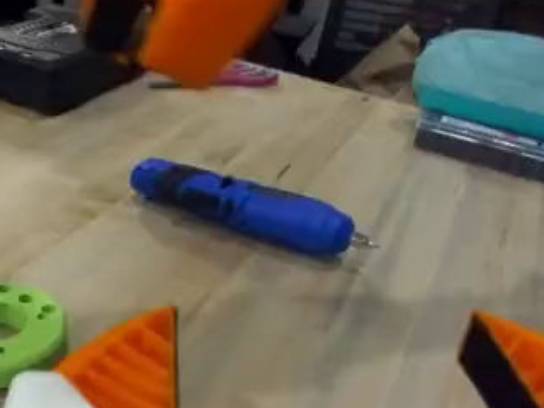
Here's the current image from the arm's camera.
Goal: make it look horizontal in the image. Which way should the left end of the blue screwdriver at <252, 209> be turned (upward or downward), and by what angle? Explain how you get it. Ends: left <132, 170>; right <375, 249>
Result: Turn it down by 18 degrees.
